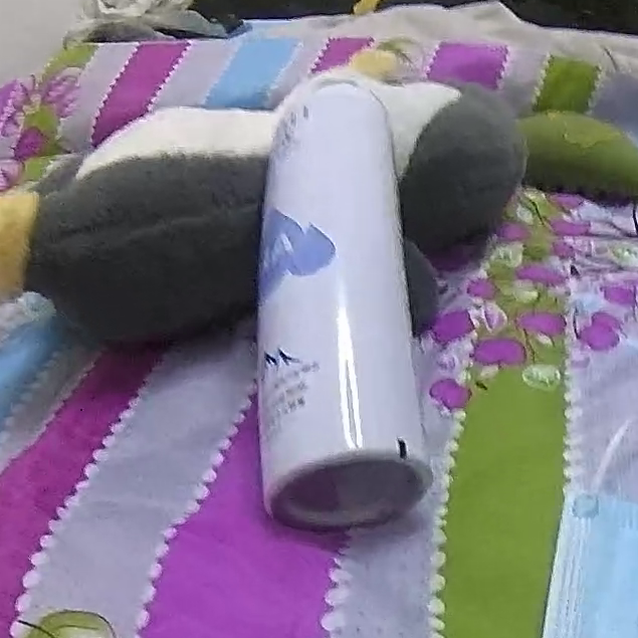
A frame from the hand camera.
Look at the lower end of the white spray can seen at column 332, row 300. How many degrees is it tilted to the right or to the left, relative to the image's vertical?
1 degree to the right.
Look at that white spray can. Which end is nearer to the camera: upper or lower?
The lower end.
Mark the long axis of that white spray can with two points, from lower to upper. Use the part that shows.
column 348, row 527 and column 341, row 75
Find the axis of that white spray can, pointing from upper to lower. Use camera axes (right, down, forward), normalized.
(0.05, 0.78, -0.62)
